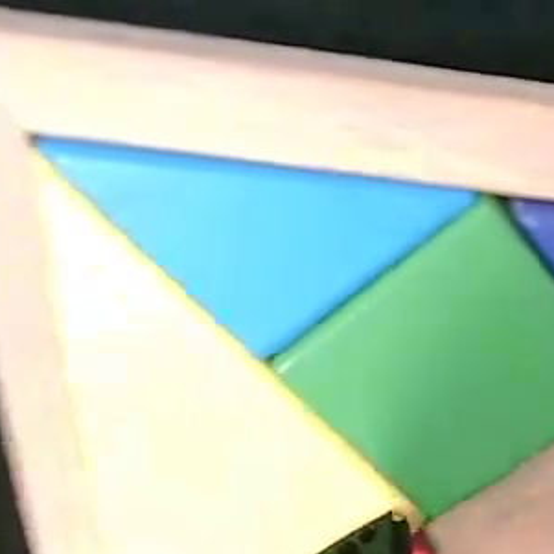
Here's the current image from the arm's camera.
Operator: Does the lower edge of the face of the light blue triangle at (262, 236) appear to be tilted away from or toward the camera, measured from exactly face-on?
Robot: Away
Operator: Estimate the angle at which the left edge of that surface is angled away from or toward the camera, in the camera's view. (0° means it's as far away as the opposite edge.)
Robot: Away by 15°
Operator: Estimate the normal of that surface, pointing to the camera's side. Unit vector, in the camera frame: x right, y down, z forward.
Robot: x=-0.22, y=0.47, z=-0.85
